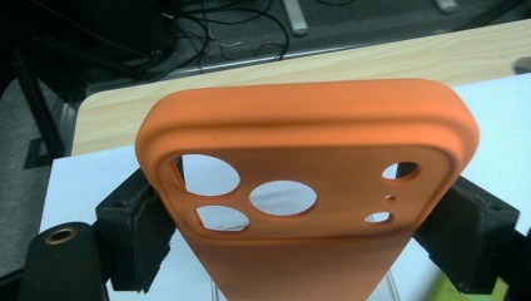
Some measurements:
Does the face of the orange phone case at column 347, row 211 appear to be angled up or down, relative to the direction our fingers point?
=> down
